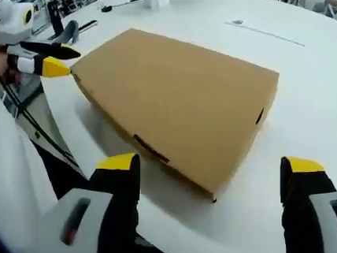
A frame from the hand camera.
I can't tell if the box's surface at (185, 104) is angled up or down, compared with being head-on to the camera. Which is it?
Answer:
up
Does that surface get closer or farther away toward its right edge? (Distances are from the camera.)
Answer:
closer
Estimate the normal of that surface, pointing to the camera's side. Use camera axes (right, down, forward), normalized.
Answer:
[-0.21, -0.51, -0.83]
